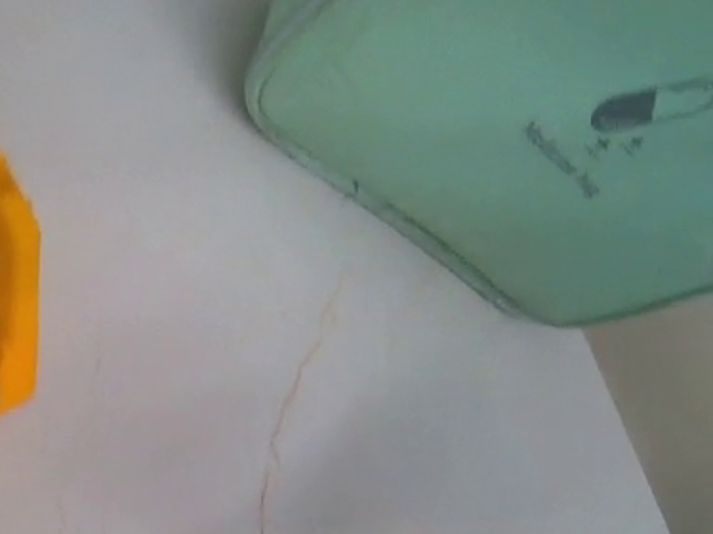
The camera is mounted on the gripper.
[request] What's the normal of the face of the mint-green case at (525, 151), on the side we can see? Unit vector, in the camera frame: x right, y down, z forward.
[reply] x=-0.10, y=0.79, z=-0.60
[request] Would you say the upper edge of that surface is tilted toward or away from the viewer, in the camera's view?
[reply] Toward
